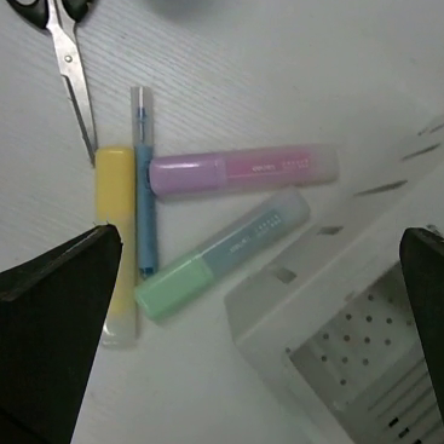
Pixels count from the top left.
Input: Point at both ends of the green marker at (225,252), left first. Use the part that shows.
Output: (142,309) and (304,199)
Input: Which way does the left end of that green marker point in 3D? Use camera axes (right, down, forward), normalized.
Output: (-0.83, 0.55, -0.08)
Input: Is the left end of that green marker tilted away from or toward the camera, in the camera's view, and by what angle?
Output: 3 deg toward
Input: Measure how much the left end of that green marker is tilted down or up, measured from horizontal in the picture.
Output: 34 deg down
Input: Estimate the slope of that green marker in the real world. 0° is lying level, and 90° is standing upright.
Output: 3 deg
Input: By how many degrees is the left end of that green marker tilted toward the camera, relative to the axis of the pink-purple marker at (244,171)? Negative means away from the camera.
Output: -1
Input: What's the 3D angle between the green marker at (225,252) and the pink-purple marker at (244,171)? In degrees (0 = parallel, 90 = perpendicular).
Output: 27 deg
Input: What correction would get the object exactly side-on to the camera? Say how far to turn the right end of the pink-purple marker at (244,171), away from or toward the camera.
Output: Turn it 8 deg toward the camera
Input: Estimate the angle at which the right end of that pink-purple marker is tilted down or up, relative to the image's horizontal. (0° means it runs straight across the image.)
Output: 6 deg up
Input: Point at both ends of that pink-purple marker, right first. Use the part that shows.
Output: (337,162) and (150,180)
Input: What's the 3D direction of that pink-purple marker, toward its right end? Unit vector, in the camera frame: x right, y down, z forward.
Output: (0.99, -0.11, 0.07)
